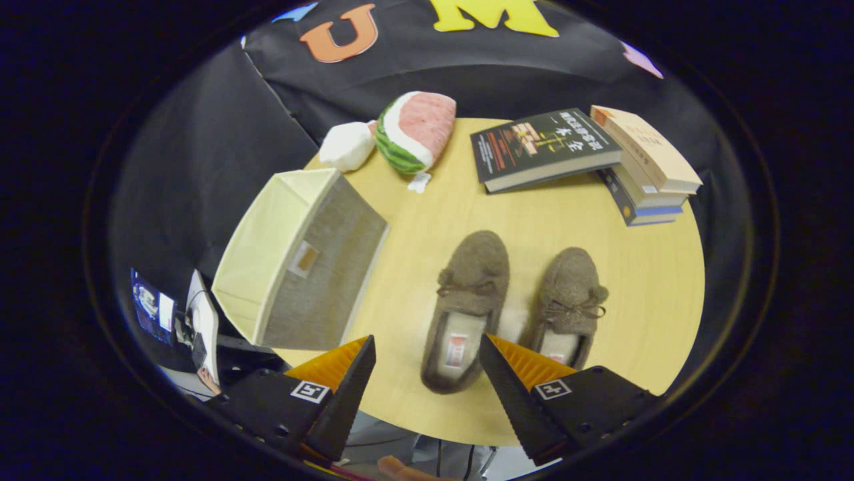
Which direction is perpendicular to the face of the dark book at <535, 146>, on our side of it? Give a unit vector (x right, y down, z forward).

[-0.58, -0.36, -0.73]

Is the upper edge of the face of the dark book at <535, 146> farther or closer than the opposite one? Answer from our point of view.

Farther

